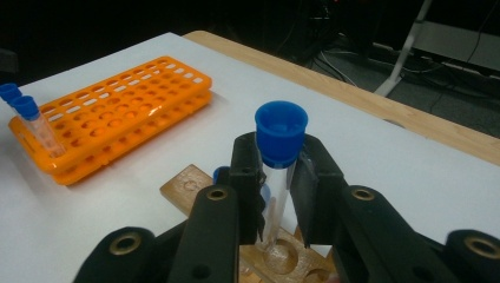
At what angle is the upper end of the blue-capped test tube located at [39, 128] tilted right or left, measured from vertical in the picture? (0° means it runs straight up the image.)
36° left.
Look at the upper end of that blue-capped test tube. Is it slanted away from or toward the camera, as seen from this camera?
Toward.
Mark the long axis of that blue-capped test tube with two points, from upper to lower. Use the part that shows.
[18, 97] and [59, 156]
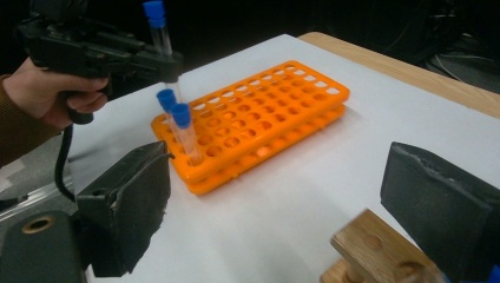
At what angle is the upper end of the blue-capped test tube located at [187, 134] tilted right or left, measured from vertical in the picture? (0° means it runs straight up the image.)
16° left.
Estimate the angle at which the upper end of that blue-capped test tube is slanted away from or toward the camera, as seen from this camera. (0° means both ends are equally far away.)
45° toward.
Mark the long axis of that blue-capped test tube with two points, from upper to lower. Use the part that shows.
[178, 103] and [196, 165]
